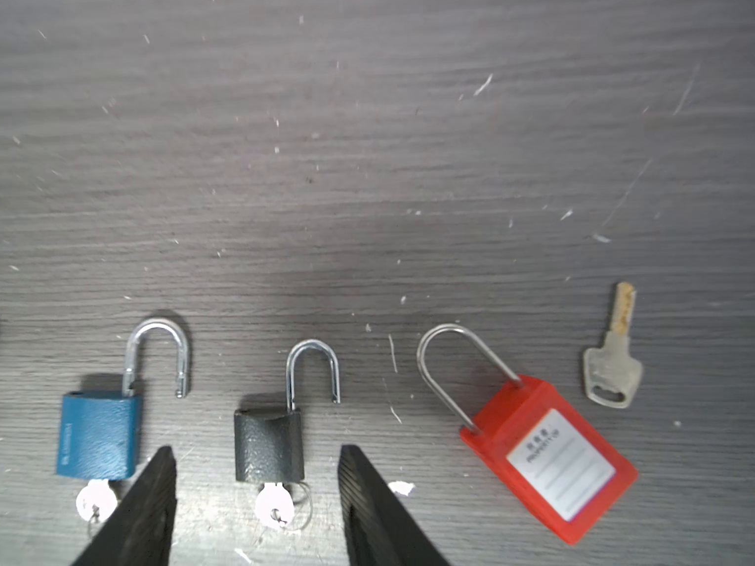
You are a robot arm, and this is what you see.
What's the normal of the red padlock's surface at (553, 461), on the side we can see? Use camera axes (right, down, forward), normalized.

[0.23, -0.11, -0.97]

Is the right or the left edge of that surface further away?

right

